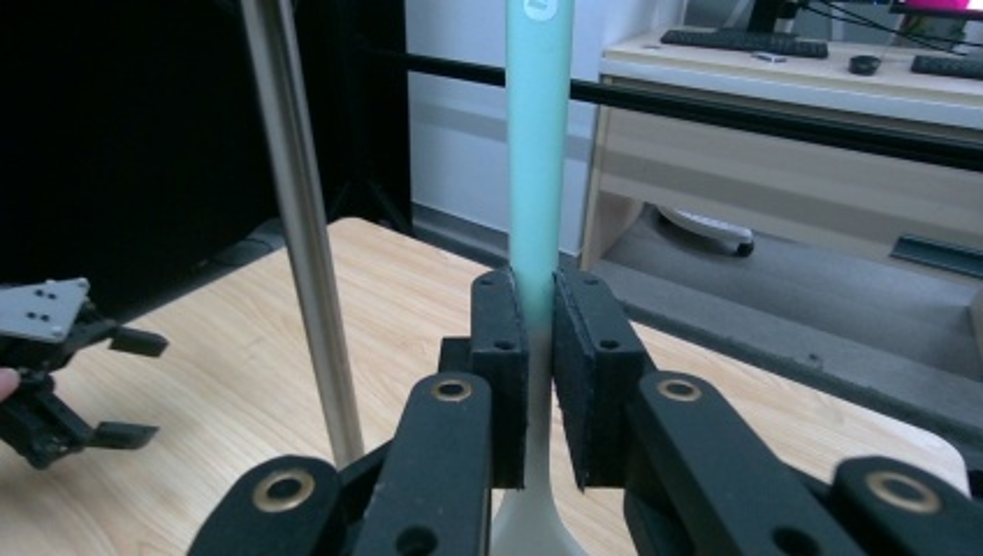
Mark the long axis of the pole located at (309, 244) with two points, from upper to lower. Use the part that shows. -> (265, 1) and (349, 465)
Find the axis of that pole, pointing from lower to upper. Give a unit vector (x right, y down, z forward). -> (0.04, -0.83, -0.56)
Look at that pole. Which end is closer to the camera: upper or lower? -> the upper end
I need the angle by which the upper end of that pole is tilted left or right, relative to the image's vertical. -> left by 10 degrees
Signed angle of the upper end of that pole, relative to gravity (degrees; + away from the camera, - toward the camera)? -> -2
